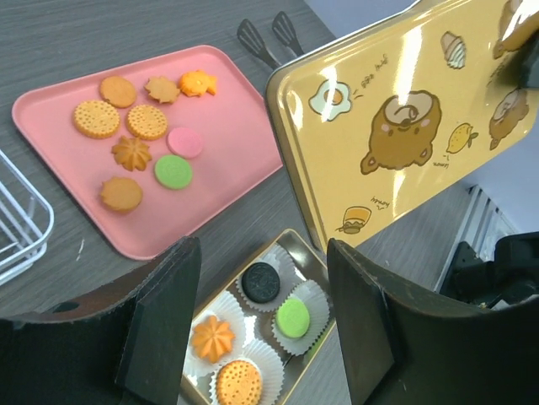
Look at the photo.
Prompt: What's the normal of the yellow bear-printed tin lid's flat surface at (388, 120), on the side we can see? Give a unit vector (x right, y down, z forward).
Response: [0.41, 0.39, -0.83]

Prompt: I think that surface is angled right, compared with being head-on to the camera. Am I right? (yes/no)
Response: yes

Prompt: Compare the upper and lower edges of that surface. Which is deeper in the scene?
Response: lower

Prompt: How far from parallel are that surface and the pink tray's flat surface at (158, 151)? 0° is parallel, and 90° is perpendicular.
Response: 47 deg

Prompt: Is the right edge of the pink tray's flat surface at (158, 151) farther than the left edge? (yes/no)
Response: yes

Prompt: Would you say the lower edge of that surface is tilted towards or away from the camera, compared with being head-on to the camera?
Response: towards

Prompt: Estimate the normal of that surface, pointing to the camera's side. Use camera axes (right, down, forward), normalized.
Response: [0.48, -0.41, -0.78]

